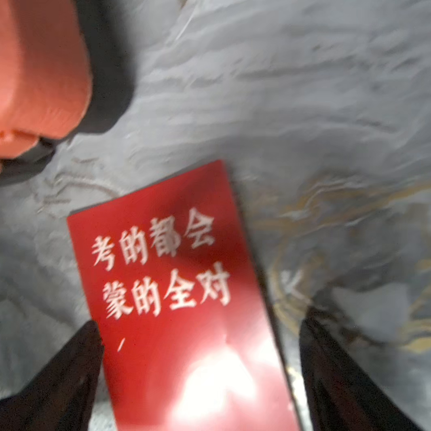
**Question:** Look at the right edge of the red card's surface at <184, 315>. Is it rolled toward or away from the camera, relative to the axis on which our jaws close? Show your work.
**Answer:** Normal (right, down, forward): [-0.38, 0.15, -0.91]
Line between the fingertips: [1.00, 0.01, 0.04]
Result: toward

